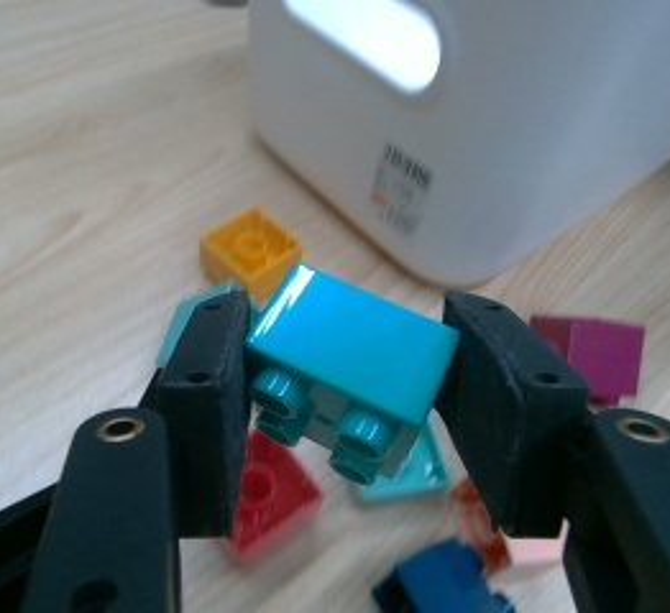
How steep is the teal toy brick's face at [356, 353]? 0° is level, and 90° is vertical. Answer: 6°
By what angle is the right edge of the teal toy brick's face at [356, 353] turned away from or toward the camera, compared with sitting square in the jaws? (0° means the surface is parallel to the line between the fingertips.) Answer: away from the camera by 2°
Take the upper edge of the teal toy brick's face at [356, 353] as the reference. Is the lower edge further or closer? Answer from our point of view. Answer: closer
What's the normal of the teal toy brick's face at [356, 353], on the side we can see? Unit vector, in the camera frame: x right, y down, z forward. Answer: (0.10, -0.54, -0.83)
